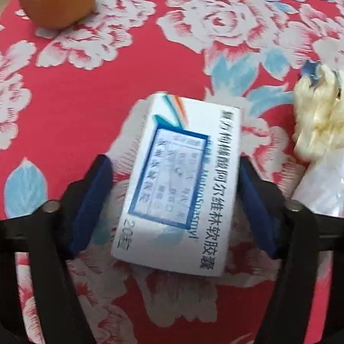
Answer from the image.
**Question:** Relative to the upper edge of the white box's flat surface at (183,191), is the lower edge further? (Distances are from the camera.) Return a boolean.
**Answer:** False

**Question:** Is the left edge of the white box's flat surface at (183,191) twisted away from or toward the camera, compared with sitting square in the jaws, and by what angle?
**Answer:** Toward by 2 deg.

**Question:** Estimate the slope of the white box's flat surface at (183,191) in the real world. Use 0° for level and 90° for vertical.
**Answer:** 2 deg.

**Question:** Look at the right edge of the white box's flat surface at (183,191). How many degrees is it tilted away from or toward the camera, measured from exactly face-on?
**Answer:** Away by 5 deg.

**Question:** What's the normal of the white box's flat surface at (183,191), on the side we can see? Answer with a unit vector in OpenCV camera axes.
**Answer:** (0.04, -0.26, -0.97)

